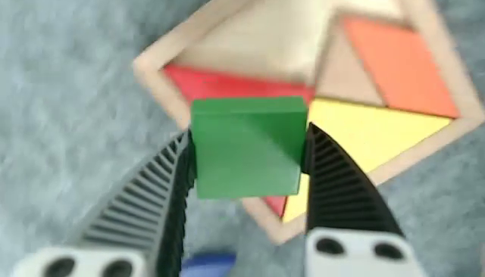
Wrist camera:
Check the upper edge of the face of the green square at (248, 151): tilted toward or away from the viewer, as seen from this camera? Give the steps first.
Normal (right, down, forward): [0.05, 0.53, -0.85]
Result: toward the viewer

